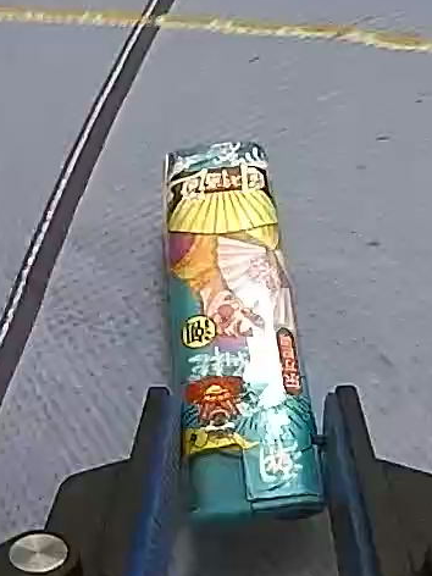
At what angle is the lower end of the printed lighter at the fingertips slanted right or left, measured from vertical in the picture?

right by 7 degrees

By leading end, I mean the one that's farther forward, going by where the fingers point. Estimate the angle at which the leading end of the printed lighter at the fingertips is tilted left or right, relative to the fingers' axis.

left by 8 degrees

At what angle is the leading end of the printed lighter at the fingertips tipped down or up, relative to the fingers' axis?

up by 37 degrees

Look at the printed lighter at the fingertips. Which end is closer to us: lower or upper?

the lower end

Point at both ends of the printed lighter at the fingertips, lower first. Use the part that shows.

(257, 521) and (212, 144)

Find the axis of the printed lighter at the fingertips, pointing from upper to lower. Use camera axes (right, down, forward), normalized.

(0.09, 0.84, -0.54)

